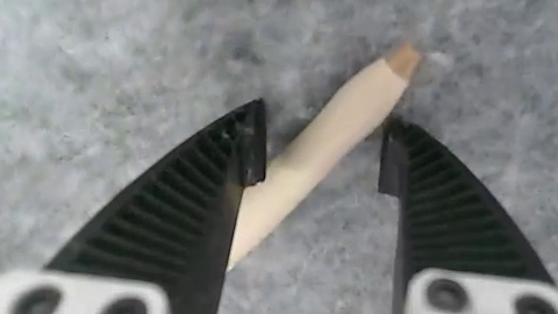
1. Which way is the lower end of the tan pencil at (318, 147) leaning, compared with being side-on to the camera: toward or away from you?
away
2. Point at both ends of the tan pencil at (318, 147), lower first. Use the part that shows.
(218, 257) and (411, 45)
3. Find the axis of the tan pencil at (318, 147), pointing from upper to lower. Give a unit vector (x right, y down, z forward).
[-0.62, 0.68, 0.40]
